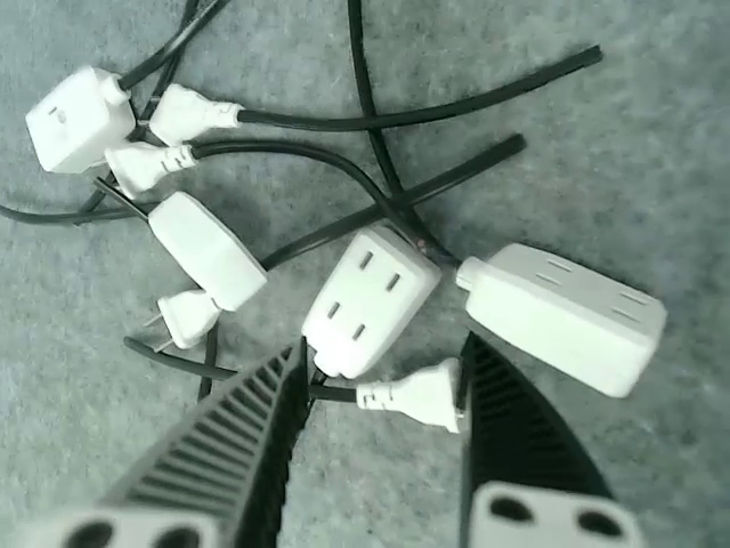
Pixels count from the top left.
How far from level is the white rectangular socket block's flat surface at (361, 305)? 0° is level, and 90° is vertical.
5°
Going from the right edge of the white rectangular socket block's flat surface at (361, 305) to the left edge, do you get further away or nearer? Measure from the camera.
Further away
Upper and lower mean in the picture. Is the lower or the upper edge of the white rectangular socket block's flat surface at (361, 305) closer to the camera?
The upper edge
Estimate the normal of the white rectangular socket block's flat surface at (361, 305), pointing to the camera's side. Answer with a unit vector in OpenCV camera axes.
x=-0.31, y=0.16, z=-0.94
